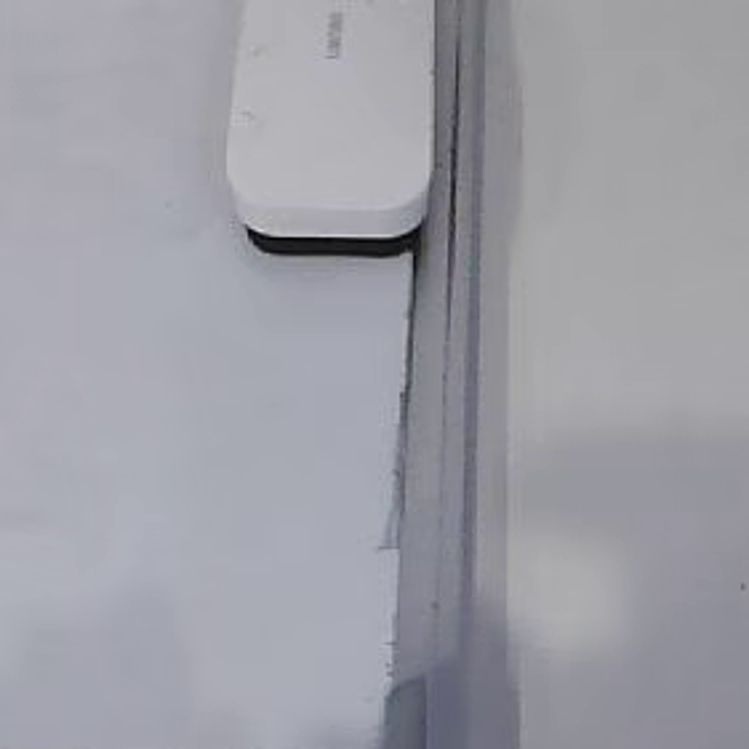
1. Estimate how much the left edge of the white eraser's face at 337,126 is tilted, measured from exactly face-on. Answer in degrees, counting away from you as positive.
5
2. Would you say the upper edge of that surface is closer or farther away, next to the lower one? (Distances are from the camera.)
farther away
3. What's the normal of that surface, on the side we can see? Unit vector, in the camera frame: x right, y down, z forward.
[-0.03, -0.63, -0.78]
